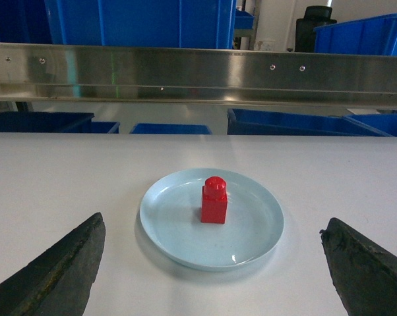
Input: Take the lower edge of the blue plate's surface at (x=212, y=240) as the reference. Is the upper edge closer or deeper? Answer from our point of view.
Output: deeper
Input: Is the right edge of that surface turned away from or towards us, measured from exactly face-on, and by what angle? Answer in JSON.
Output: {"direction": "away", "degrees": 4}
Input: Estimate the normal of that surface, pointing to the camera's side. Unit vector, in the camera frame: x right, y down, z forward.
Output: (0.02, -0.85, -0.52)
